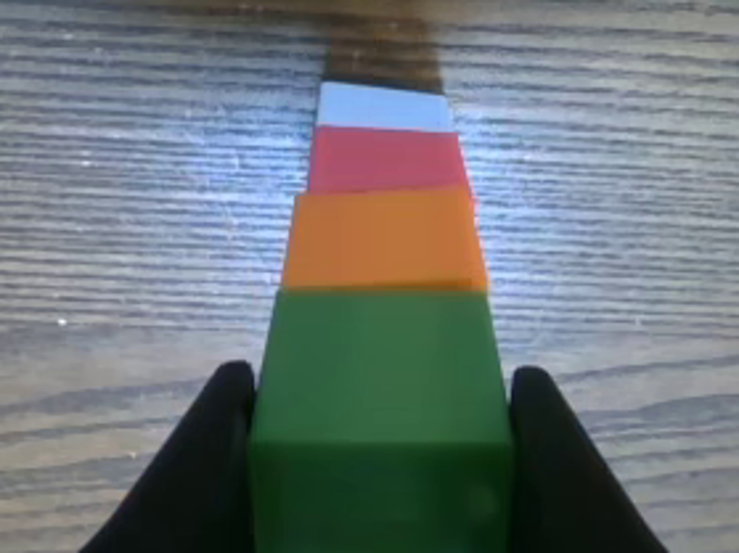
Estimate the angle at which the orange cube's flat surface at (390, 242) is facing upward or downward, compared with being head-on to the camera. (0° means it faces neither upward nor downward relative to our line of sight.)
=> 58 degrees up.
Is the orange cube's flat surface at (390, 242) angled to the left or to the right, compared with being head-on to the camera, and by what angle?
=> 2 degrees right.
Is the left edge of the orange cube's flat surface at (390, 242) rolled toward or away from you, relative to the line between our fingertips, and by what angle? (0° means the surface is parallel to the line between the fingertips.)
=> 1 degree away.
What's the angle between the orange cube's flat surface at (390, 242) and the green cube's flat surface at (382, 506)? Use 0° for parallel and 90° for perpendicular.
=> 77 degrees.
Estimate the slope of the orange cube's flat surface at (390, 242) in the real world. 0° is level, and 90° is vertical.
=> 87 degrees.
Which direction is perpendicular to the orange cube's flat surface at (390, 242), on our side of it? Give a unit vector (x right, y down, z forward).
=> (0.01, -0.83, -0.56)
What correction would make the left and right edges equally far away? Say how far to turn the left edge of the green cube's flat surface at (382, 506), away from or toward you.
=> 0 degrees.
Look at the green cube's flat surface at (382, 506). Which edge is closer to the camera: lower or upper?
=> Upper.
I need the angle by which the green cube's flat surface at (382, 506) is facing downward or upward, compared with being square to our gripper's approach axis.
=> 16 degrees up.
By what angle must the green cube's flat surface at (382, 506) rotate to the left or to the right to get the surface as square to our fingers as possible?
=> 0 degrees.
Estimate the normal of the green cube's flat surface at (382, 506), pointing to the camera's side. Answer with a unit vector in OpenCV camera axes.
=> (-0.02, 0.35, -0.94)
